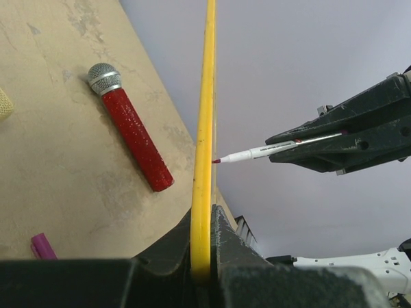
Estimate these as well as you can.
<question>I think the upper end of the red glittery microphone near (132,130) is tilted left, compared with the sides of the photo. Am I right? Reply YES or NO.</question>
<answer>YES</answer>
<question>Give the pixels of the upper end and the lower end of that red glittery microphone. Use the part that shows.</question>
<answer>(94,65) and (165,189)</answer>
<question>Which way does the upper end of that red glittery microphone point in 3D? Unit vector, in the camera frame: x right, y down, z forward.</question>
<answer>(-0.45, -0.88, -0.15)</answer>
